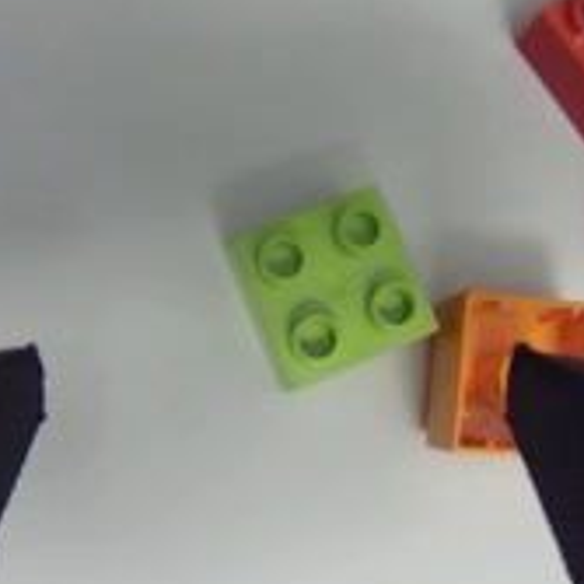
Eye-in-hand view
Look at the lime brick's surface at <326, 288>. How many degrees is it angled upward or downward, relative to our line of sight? 8 degrees upward
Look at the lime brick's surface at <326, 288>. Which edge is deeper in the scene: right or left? the right edge
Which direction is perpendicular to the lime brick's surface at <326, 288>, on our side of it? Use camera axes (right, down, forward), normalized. x=0.10, y=-0.13, z=-0.99
